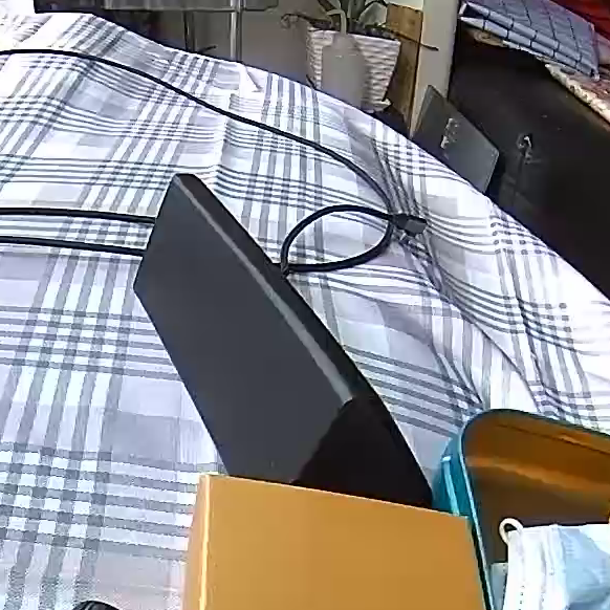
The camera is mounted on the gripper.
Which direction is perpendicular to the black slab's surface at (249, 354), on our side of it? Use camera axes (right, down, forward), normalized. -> x=-0.82, y=-0.16, z=-0.55
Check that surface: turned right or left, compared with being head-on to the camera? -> left
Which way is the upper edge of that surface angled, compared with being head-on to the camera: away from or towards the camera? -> away from the camera
